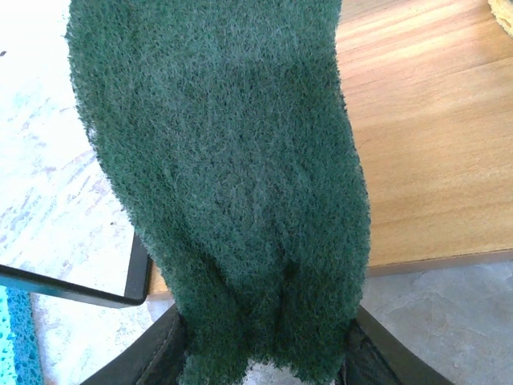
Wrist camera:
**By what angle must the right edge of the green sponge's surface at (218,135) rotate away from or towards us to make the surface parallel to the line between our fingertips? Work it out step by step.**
Normal (right, down, forward): [-0.03, 0.13, -0.99]
Line between the fingertips: [1.00, -0.01, -0.03]
Result: 0°

